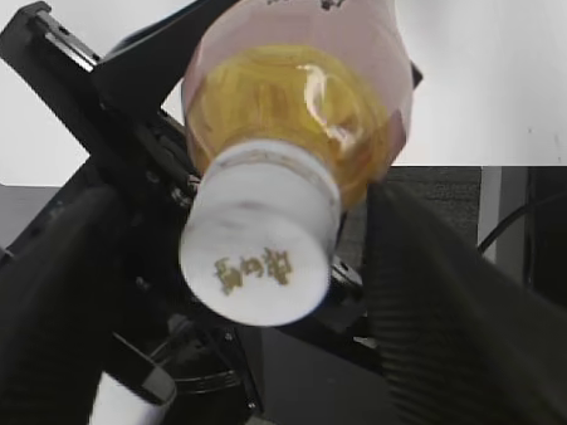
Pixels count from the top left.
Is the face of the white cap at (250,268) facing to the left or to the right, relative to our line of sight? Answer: Left.
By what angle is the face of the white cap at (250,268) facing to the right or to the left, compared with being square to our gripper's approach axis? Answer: Left by 13 degrees.
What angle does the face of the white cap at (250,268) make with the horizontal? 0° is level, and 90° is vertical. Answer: 23 degrees.
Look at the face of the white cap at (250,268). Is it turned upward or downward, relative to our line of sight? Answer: Down.
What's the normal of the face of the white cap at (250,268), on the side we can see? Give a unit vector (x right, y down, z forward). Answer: x=-0.16, y=0.49, z=-0.86
